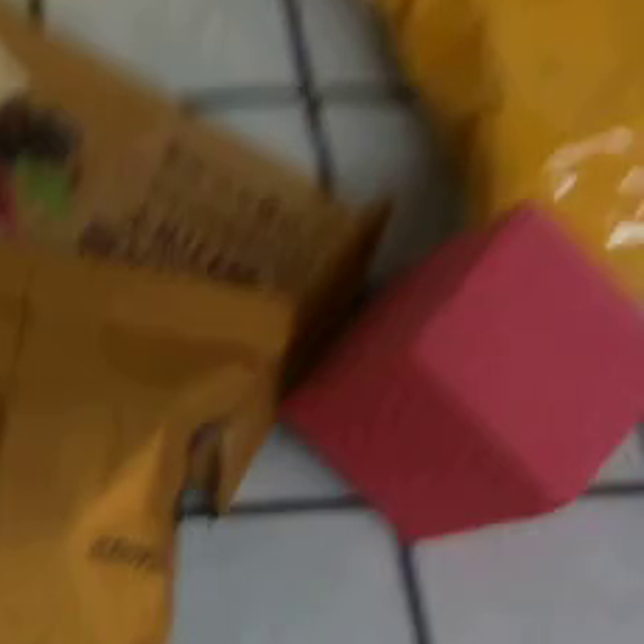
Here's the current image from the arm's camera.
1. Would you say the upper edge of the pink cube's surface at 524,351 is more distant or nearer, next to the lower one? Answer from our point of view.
more distant
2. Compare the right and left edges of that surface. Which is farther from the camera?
the right edge
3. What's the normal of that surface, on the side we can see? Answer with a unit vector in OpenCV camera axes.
[0.36, -0.40, -0.84]
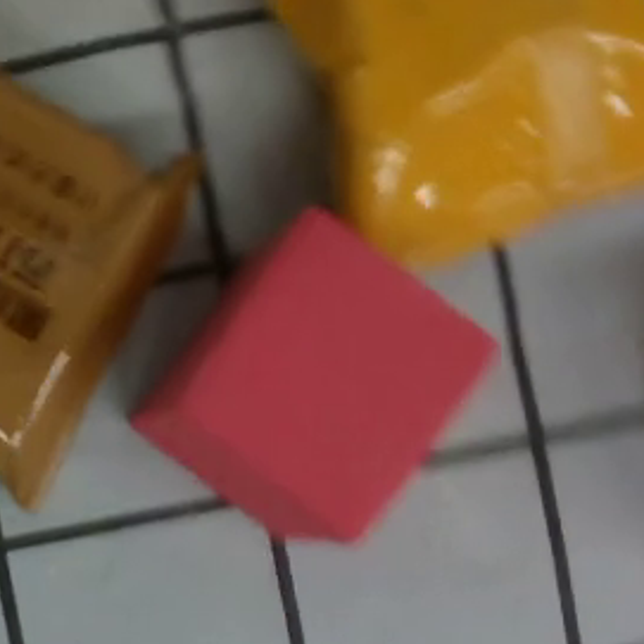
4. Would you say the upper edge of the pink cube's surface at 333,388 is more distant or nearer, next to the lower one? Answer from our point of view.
more distant
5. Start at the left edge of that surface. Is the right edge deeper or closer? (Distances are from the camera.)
deeper
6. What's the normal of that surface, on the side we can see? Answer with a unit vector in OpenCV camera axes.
[0.29, -0.20, -0.94]
